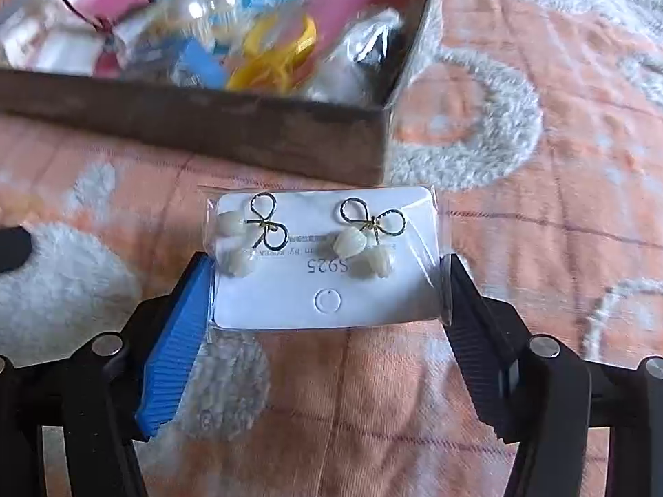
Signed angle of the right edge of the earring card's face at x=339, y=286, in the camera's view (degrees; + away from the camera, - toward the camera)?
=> -4
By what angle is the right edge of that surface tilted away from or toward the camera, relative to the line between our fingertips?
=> toward by 6°
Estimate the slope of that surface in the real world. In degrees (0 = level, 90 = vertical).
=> 22°
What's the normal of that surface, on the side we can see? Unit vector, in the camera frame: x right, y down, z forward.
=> (-0.09, -0.15, -0.98)
